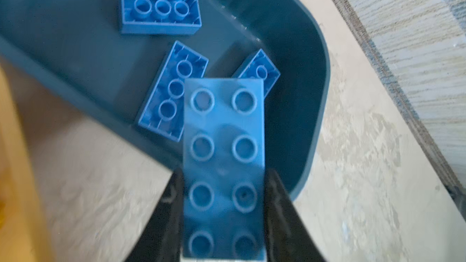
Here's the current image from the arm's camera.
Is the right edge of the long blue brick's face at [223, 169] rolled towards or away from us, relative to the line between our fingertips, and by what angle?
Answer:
1° towards.
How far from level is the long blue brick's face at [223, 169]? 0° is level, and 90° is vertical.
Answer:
32°.
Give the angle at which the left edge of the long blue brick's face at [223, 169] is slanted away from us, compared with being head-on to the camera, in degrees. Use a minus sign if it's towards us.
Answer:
0
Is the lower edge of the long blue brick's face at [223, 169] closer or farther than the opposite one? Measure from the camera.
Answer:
Farther.
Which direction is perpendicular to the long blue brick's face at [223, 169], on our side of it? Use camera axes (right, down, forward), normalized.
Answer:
[0.04, 0.17, -0.98]
